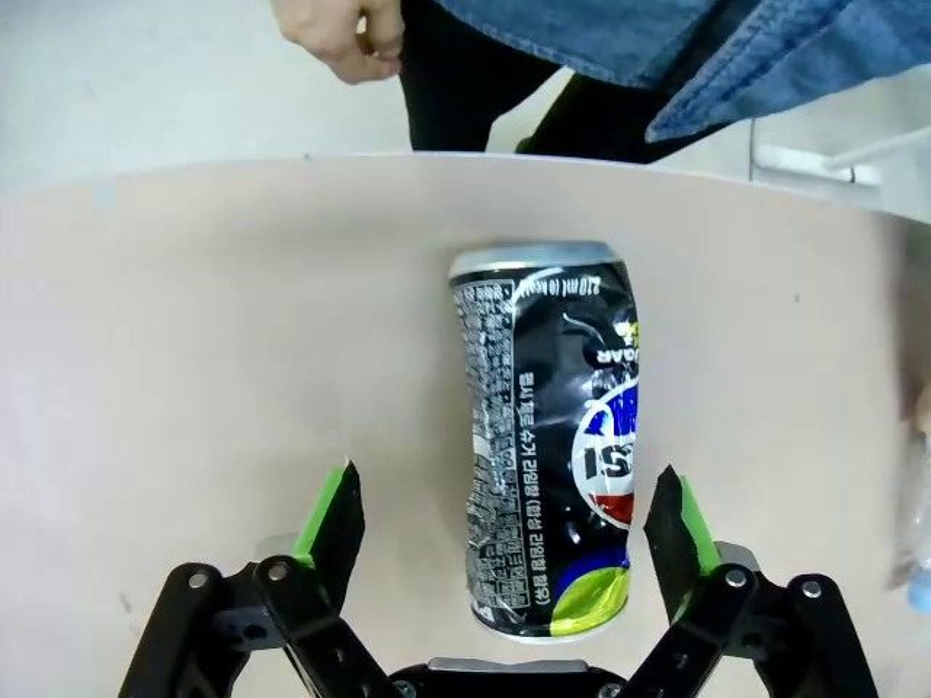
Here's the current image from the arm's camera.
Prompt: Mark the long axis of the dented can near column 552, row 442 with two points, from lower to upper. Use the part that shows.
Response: column 543, row 642 and column 552, row 242

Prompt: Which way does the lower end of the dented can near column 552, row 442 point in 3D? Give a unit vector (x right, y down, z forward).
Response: x=0.01, y=1.00, z=0.09

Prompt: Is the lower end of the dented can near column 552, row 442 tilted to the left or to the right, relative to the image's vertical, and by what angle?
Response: Left by 1 degree

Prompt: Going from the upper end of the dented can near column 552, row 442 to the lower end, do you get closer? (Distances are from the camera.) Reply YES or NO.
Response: NO

